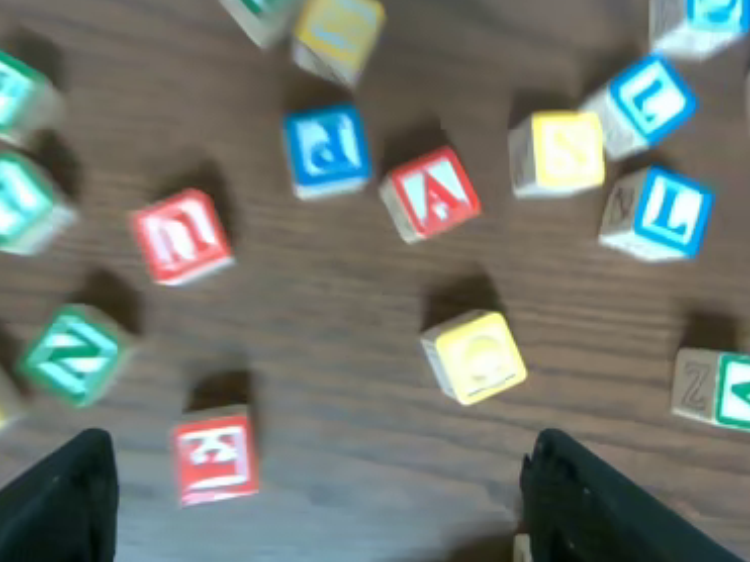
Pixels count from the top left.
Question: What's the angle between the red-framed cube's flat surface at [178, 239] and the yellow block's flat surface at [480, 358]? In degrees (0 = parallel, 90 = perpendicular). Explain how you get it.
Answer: Normal (right, down, forward): [0.15, -0.01, -0.99]
Other normal: [0.14, -0.01, -0.99]
Result: 1°

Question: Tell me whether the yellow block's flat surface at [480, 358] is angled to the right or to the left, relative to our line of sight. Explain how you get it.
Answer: Normal (right, down, forward): [0.14, -0.01, -0.99]
Result: to the right

